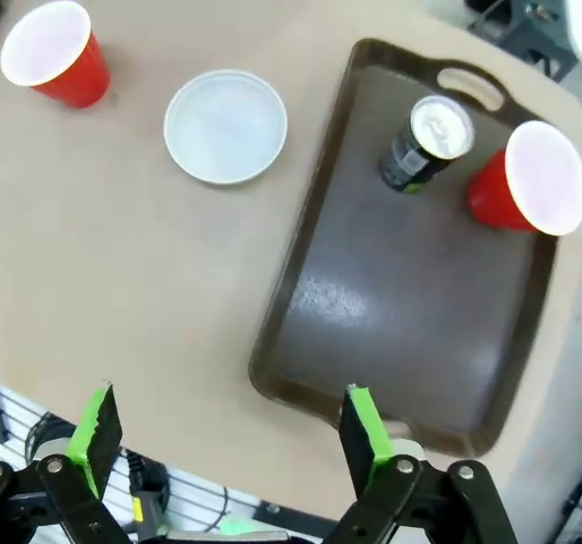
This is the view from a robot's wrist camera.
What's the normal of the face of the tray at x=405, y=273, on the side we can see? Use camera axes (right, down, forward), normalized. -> [0.06, -0.02, -1.00]
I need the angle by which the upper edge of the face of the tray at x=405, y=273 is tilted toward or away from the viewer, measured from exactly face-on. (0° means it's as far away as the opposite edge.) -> Away by 1 degree.
